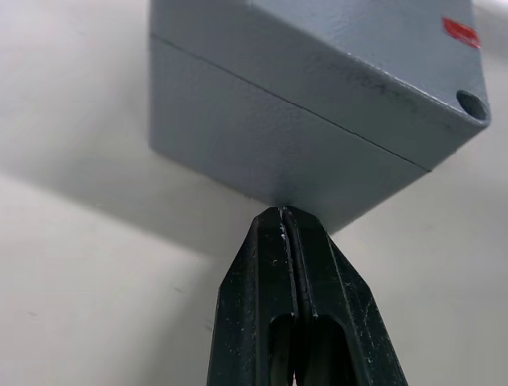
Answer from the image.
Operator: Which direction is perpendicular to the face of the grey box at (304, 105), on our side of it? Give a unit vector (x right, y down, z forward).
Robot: (-0.23, 0.76, -0.61)
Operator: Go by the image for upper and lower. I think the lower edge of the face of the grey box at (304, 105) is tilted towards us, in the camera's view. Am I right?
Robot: No
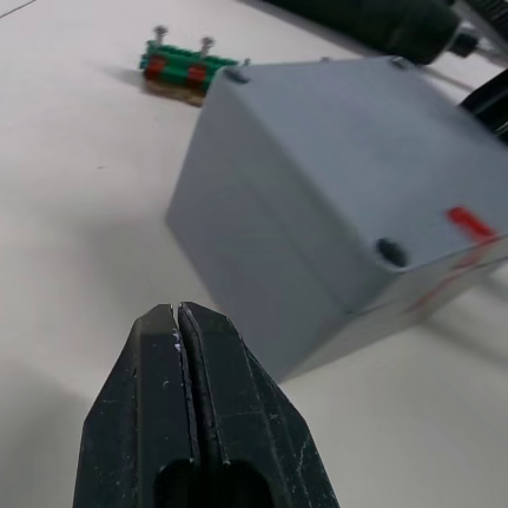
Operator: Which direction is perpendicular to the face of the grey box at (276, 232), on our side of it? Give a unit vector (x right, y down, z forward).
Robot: (-0.73, 0.17, -0.66)
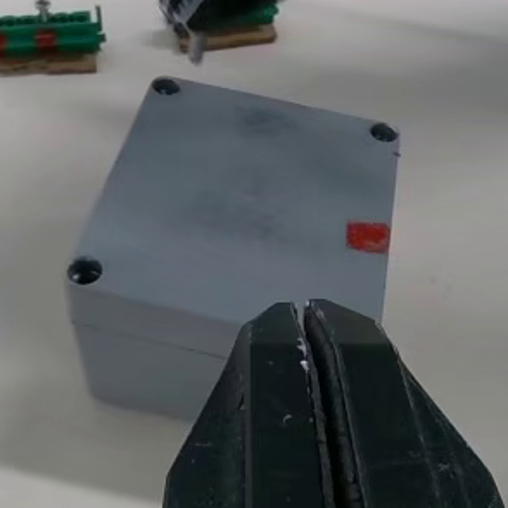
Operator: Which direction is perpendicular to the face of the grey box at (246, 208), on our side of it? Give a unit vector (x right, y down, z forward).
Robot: (0.12, -0.60, -0.79)
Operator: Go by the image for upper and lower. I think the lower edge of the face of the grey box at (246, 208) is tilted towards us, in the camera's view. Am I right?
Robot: Yes
